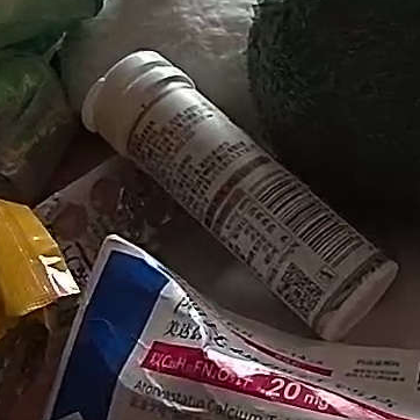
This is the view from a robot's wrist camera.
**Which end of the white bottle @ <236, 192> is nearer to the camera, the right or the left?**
The right end

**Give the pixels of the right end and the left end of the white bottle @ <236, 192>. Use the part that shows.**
<368, 313> and <104, 72>

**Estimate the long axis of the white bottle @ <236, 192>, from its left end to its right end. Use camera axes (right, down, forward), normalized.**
(0.67, 0.63, -0.39)

